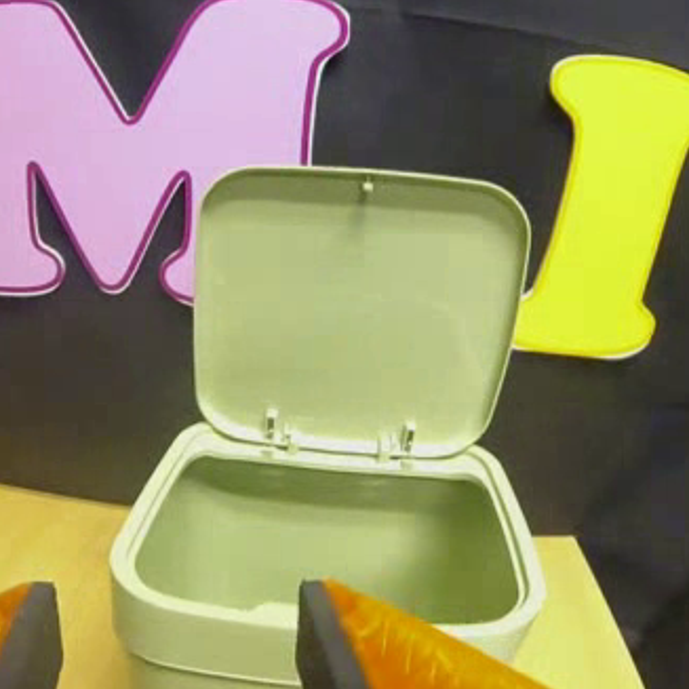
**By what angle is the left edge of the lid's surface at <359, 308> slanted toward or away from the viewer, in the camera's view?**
1° away from the viewer

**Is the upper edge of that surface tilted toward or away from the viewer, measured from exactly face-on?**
toward the viewer

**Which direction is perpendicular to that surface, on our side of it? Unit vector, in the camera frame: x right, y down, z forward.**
(-0.04, 0.40, -0.92)

